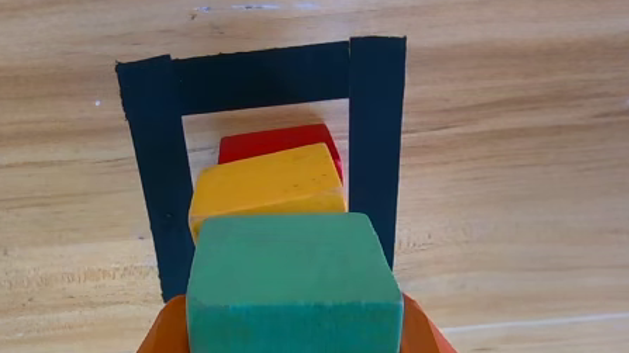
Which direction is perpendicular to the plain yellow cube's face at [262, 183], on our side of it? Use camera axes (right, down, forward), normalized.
x=-0.16, y=-0.88, z=-0.45

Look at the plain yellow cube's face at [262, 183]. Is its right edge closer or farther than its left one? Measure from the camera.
Closer.

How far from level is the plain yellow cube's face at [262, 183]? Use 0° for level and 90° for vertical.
85 deg.

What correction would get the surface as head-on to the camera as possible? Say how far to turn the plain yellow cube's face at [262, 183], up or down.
Turn it down by 63 deg.

